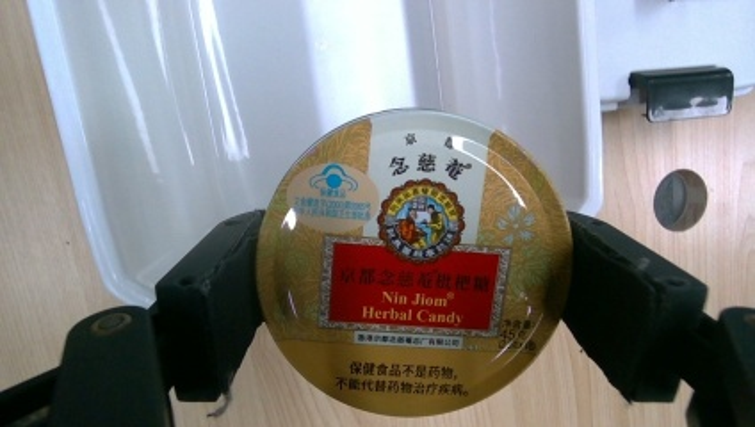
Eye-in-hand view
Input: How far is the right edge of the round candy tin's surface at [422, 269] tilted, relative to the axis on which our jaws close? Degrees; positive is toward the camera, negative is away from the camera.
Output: -1
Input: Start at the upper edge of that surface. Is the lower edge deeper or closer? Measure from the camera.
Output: Deeper
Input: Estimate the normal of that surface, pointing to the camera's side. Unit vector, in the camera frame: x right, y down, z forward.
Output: [0.03, 0.17, -0.99]
